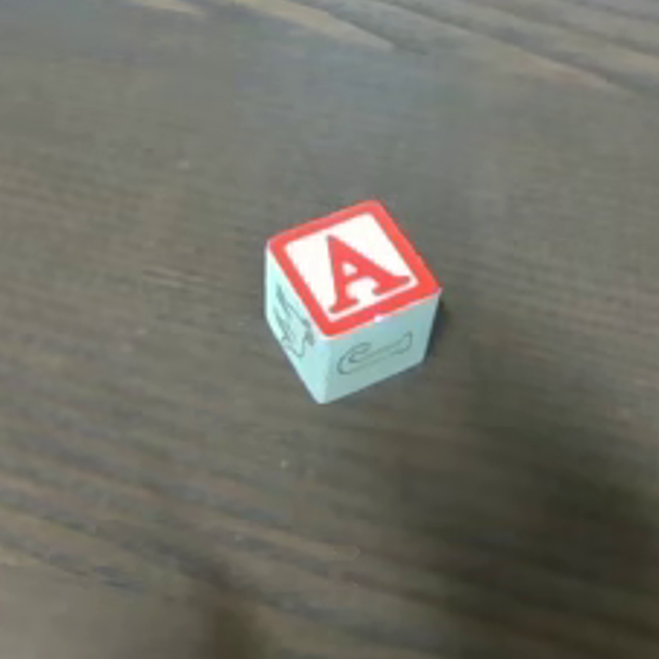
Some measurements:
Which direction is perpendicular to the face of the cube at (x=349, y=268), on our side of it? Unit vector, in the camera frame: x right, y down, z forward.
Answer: x=0.06, y=-0.51, z=-0.86
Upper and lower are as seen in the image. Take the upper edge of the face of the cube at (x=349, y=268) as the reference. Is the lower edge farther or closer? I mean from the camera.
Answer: closer
